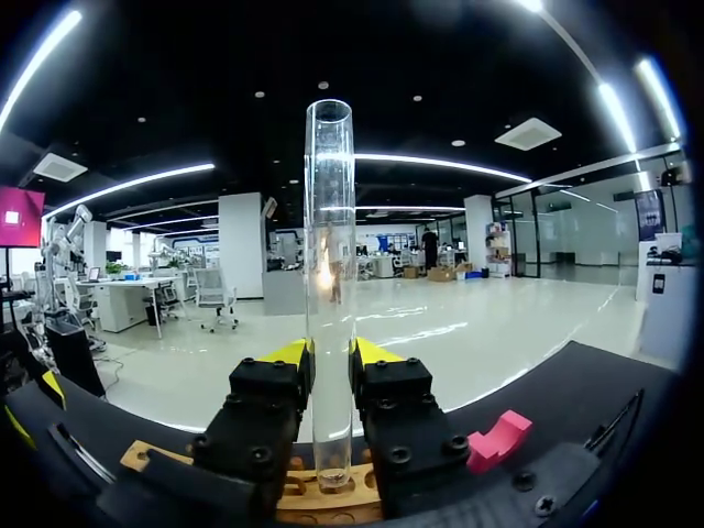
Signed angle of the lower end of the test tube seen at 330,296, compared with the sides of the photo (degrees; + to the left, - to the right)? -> 0
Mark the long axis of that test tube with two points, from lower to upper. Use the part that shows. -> 331,487 and 333,100
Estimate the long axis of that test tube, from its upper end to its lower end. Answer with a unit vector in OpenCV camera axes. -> [-0.01, 1.00, 0.00]
